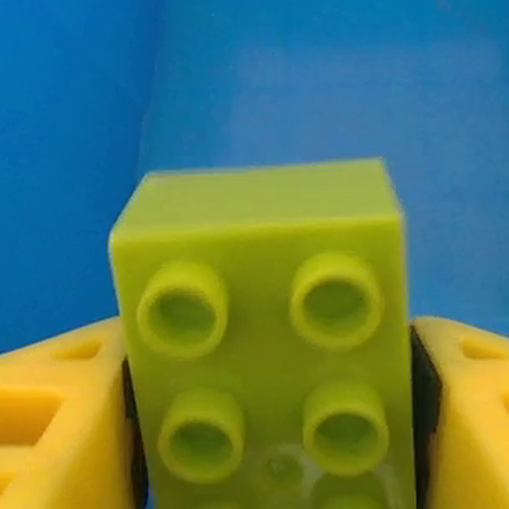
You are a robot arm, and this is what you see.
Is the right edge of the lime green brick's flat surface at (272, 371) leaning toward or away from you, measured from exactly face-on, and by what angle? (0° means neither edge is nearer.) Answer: 0°.
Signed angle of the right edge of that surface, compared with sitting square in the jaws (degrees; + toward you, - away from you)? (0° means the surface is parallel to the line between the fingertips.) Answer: -1
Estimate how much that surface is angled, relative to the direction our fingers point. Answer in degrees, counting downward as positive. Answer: -12
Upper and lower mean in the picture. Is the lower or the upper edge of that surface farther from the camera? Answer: The lower edge.
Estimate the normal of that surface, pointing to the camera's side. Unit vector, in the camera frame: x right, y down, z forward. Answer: [-0.02, 0.46, -0.89]
